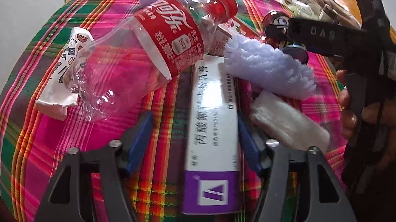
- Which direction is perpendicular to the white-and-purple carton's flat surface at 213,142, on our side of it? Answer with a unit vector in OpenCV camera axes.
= x=0.12, y=-0.39, z=-0.91
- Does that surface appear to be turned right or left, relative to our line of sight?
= Right
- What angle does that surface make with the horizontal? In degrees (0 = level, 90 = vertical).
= 2°
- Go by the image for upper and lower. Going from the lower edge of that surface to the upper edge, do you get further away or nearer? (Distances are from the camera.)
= Further away
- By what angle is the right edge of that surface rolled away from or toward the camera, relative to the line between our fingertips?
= Away from the camera by 5°
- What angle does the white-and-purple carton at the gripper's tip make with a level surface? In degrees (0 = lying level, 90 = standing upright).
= 1°
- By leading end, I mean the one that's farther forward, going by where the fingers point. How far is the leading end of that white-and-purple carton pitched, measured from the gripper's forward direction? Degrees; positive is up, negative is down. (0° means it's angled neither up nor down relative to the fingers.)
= 38
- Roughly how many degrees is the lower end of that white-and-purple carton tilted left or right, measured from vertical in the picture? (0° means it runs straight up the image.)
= 0°
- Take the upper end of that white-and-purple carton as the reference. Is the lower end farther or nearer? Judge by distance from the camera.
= Nearer
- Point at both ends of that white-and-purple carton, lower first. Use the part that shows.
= 211,215 and 211,54
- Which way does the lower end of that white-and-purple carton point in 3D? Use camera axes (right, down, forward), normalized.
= x=-0.03, y=0.92, z=-0.39
